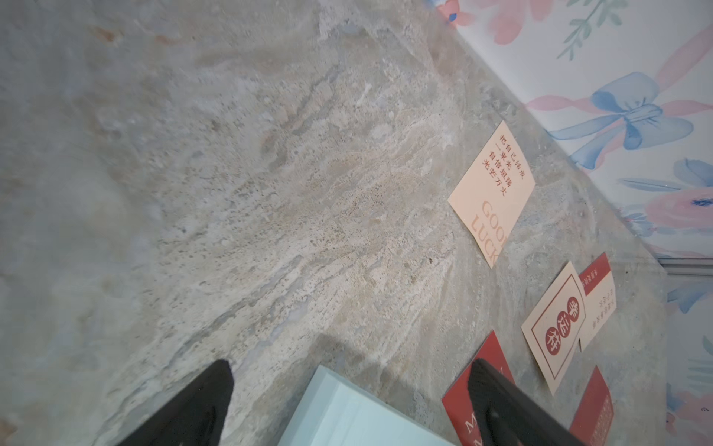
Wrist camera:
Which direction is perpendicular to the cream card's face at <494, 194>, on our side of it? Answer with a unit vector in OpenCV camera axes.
x=0.48, y=-0.09, z=-0.87
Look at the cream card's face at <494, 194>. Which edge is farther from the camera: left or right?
The right edge
